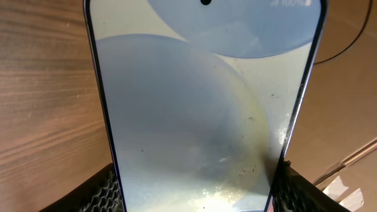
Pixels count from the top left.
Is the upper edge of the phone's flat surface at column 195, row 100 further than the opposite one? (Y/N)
N
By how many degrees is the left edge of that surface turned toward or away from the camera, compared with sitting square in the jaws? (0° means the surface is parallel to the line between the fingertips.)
0 deg
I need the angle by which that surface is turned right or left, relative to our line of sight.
right by 2 deg
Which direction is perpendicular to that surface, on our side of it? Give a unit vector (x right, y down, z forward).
(0.00, 0.41, -0.91)
